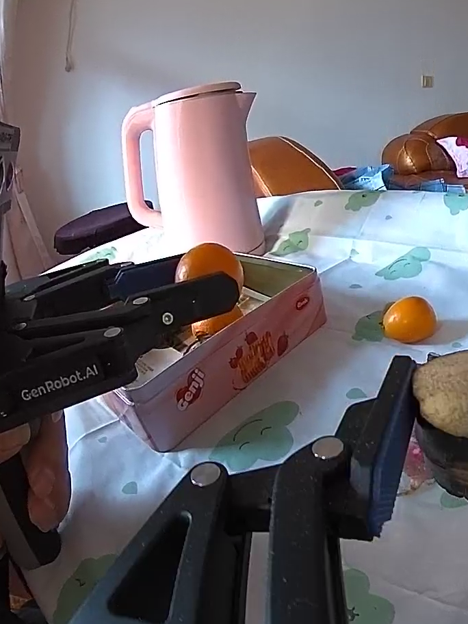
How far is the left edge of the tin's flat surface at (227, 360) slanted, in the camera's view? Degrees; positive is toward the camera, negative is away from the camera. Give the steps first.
Normal (right, down, forward): x=0.62, y=0.13, z=-0.77
Result: 39
